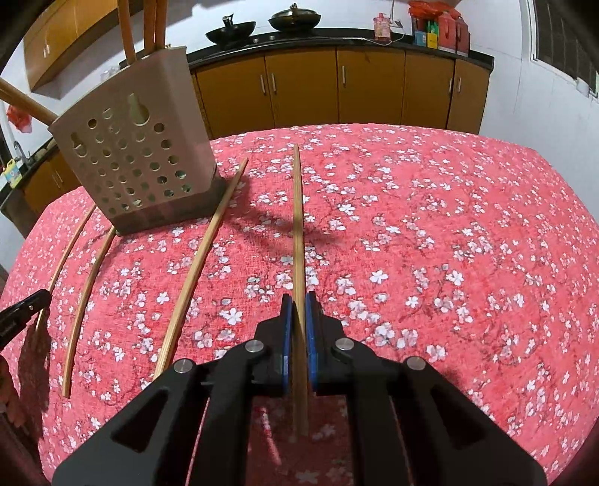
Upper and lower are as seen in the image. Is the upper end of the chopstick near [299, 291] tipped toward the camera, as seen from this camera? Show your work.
Ends: upper [297, 144]; lower [301, 435]
Axis, lower to upper (right, down, forward): (-0.01, -0.76, 0.65)
Result: no

